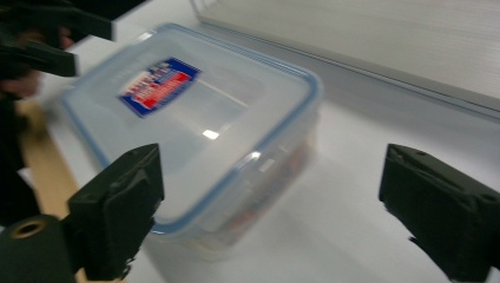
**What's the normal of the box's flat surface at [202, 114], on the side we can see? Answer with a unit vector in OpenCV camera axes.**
[-0.21, -0.58, -0.79]

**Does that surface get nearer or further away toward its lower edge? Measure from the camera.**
Nearer

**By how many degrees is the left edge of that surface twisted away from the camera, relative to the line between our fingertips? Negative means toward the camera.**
12

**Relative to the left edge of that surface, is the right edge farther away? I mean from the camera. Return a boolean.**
False

